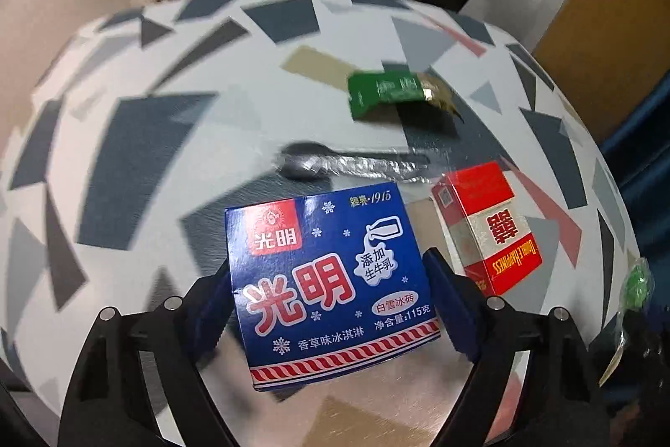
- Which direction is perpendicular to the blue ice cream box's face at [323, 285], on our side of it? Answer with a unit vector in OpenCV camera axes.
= (0.12, -0.37, -0.92)
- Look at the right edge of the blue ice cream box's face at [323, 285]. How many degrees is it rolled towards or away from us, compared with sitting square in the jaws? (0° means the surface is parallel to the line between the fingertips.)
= 6 degrees away from us
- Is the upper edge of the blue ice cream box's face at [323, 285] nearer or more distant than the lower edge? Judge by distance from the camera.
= more distant
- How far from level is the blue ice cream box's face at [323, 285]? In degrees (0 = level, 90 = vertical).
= 3 degrees
